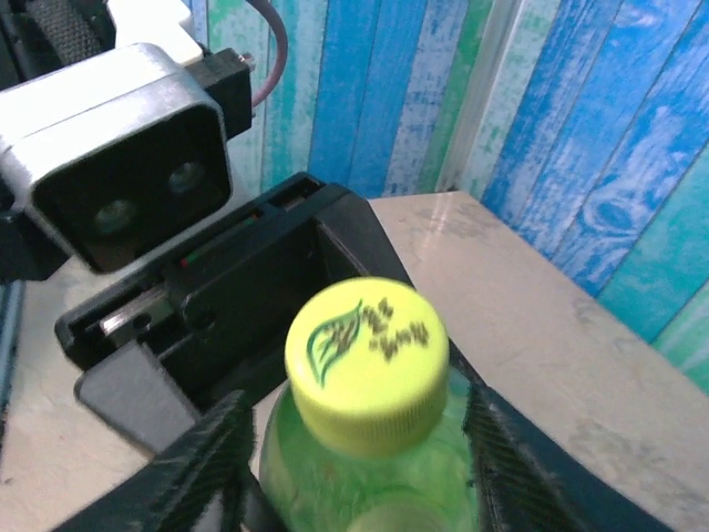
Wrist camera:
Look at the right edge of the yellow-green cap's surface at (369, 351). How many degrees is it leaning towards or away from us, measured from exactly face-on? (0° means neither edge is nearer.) 4 deg towards
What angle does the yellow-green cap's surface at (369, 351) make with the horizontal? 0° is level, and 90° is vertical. 17 deg
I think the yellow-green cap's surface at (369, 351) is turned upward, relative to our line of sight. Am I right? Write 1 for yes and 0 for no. 1
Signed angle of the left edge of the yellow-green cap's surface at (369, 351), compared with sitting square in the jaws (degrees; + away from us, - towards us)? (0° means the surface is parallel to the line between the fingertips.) 3
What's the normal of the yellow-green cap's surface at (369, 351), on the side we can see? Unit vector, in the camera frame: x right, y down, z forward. [-0.08, -0.66, -0.75]
